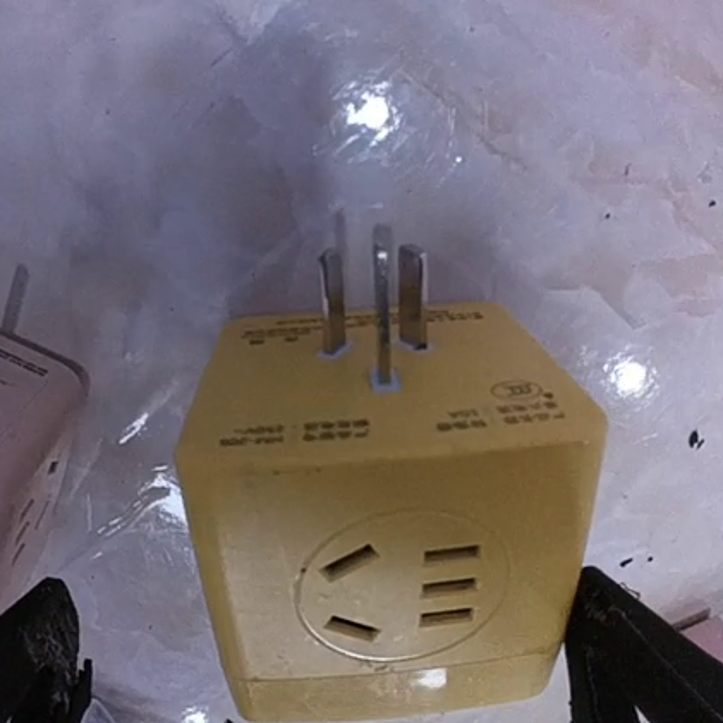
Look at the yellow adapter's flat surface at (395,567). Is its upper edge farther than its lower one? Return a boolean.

false

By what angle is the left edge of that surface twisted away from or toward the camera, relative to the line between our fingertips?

toward by 1 degree

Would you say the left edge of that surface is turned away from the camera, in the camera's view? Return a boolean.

false

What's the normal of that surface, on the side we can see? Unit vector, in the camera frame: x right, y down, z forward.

(0.09, 0.36, -0.93)

